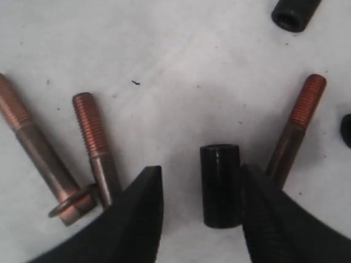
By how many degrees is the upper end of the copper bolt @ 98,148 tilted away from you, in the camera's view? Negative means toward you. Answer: 6
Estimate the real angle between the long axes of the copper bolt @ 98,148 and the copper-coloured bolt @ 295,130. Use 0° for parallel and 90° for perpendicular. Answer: 45°
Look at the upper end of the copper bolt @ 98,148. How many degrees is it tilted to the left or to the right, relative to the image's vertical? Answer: 16° to the left
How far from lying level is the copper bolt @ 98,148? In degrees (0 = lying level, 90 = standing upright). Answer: 5°
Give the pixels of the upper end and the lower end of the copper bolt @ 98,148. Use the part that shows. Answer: 81,93 and 114,204
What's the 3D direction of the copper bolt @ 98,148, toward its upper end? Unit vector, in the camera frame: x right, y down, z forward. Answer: (-0.32, -0.95, 0.08)
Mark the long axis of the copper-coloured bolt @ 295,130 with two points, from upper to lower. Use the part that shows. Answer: 319,75 and 272,183
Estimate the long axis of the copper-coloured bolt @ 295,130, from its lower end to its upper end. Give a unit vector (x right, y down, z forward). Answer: (0.45, -0.89, 0.04)
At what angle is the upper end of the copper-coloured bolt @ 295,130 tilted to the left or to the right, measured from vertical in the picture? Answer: 24° to the right
